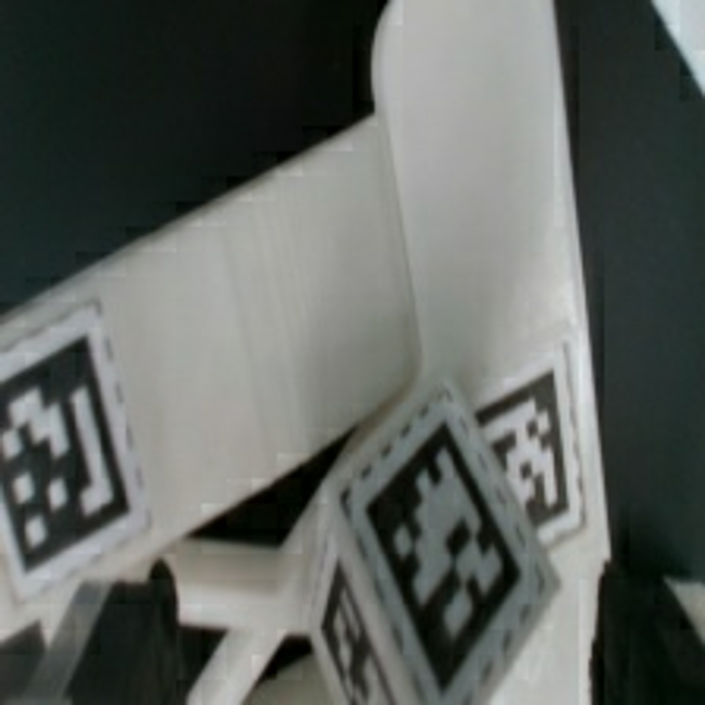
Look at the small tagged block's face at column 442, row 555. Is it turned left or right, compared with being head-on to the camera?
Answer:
Right.
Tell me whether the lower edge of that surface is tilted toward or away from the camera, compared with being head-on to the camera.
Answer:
Toward.
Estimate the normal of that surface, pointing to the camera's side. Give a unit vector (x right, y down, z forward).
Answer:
[0.15, -0.56, -0.82]
